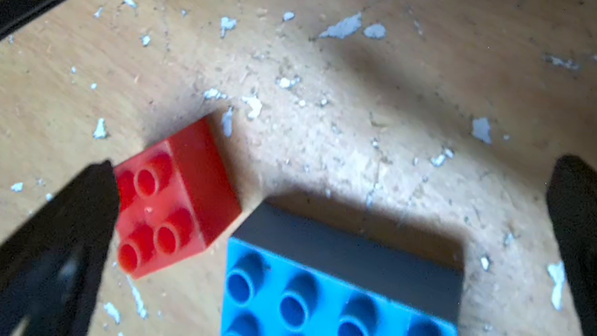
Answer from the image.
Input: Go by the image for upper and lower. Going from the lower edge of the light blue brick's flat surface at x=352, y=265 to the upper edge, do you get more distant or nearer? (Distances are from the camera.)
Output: more distant
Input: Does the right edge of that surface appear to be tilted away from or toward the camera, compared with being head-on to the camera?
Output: away
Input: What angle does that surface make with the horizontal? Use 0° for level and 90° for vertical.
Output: 89 degrees
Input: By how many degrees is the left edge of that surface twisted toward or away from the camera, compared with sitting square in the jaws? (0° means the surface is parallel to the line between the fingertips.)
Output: 4 degrees toward
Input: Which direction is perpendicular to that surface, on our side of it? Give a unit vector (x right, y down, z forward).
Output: (0.07, -0.89, -0.46)
